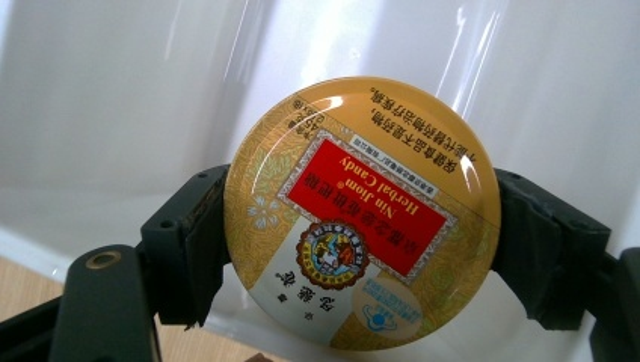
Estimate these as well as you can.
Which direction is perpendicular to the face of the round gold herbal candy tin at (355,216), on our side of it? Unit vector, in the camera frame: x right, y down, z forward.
[-0.09, 0.12, -0.99]
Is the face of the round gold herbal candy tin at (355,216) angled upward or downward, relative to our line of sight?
Downward.
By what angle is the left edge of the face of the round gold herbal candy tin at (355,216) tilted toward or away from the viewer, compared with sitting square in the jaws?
Away from the viewer by 5°.
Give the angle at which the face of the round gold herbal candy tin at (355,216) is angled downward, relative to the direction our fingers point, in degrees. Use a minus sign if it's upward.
-11
